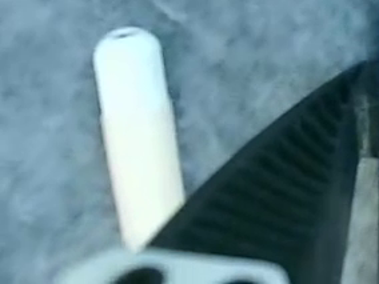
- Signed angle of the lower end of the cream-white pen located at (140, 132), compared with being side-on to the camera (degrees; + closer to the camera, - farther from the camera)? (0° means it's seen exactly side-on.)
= -25
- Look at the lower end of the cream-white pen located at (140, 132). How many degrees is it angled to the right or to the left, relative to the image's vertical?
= 9 deg right
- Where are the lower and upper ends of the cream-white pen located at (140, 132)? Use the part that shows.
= (157, 243) and (124, 27)
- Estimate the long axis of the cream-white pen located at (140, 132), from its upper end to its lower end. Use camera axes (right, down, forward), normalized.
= x=0.16, y=0.89, z=0.44
